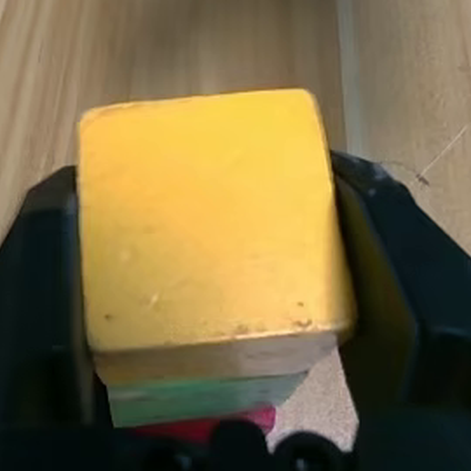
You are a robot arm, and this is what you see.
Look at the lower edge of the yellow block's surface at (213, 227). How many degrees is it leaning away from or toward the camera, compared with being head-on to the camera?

Toward the camera by 21°

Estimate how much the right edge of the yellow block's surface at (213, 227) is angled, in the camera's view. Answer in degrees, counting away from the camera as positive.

5

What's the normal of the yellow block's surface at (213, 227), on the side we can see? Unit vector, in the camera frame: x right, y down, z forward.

(0.11, -0.35, -0.93)

